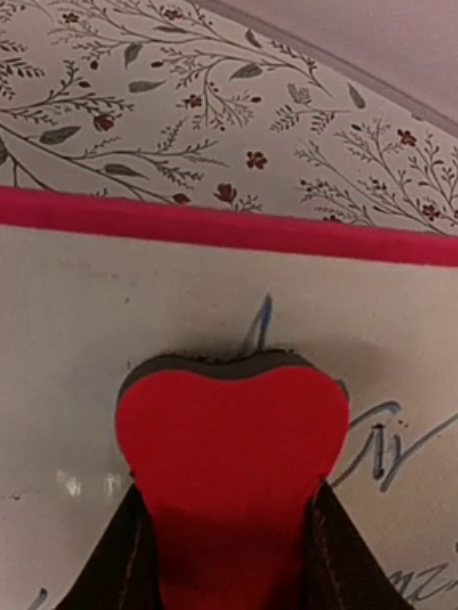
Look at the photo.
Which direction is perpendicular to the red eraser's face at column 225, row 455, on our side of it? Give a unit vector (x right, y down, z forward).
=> [0.10, 0.10, -0.99]
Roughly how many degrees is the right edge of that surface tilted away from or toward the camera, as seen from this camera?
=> away by 5 degrees
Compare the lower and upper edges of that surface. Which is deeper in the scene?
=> lower
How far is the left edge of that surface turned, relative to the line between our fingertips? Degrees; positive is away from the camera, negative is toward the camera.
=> -5
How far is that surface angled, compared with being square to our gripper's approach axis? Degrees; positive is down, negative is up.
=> -28
